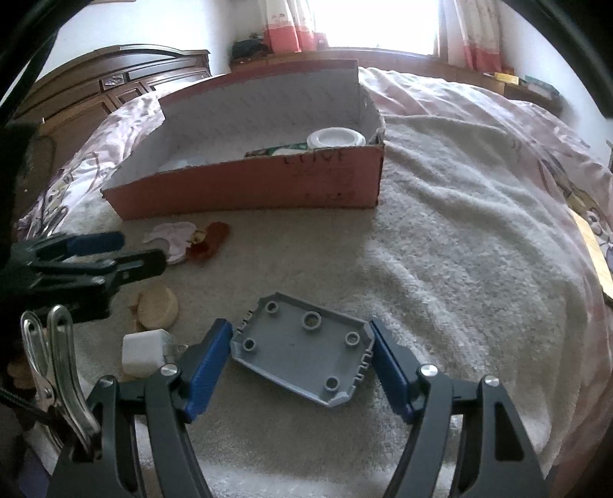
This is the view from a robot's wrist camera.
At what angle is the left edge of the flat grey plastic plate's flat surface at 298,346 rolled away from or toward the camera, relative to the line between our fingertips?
Away from the camera by 7°.
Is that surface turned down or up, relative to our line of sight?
Up.
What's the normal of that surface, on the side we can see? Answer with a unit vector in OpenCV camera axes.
(-0.09, -0.62, -0.78)
